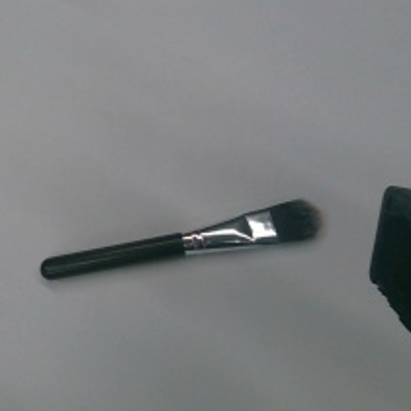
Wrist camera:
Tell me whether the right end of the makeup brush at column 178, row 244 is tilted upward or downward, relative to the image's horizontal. up
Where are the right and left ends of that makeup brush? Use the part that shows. column 320, row 217 and column 41, row 270
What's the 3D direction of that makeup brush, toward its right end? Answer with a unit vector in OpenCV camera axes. (0.98, -0.20, 0.05)
